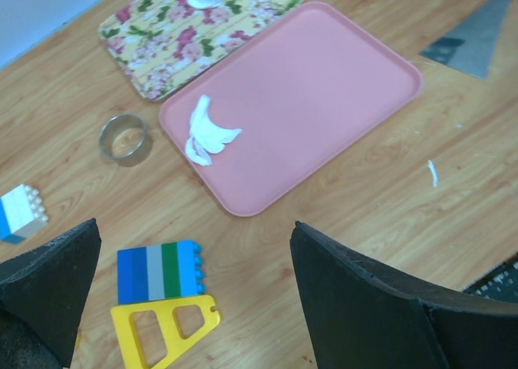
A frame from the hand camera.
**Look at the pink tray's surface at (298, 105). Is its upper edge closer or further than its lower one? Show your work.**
Normal (right, down, forward): (-0.05, -0.34, -0.94)
Result: Further.

